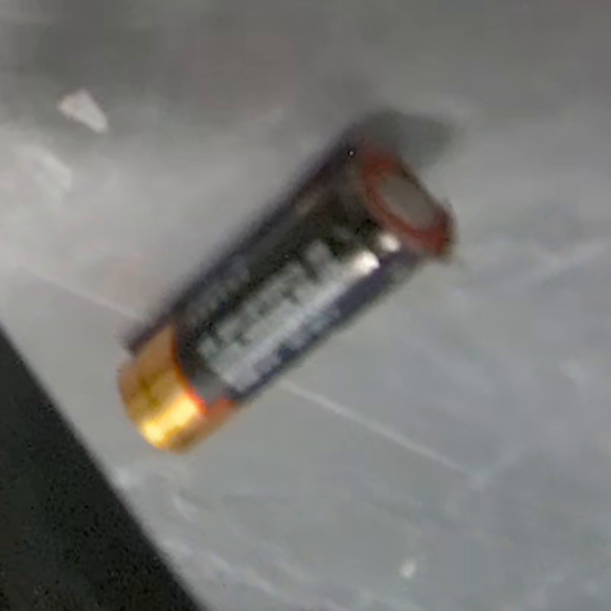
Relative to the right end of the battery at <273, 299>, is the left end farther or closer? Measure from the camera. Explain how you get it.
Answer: Ends: left <134, 422>; right <417, 172>
Axis, right to left (right, down, forward): (-0.63, 0.55, 0.55)
Result: Farther
